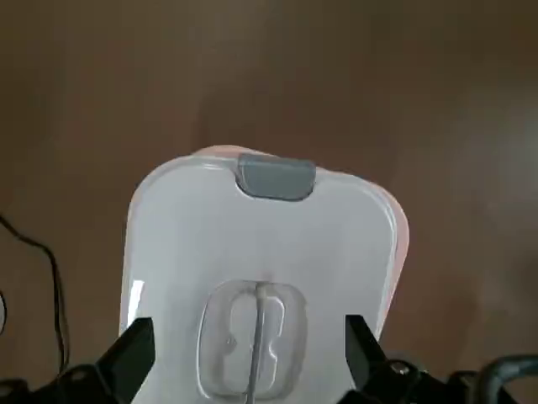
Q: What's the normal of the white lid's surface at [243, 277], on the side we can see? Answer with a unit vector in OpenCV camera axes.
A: [0.10, 0.19, -0.98]
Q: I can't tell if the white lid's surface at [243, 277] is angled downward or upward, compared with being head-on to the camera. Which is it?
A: downward
